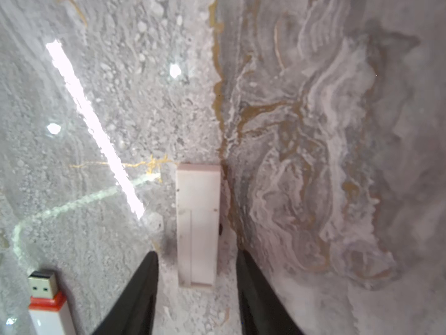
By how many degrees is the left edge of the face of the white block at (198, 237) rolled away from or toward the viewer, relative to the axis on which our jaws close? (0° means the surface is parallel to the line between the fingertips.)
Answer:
Away from the viewer by 2 degrees
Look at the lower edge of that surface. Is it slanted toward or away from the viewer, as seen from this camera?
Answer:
Away from the viewer
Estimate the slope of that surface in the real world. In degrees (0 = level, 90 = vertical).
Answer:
4 degrees
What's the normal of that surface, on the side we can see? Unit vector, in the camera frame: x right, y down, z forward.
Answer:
[0.08, 0.44, -0.90]
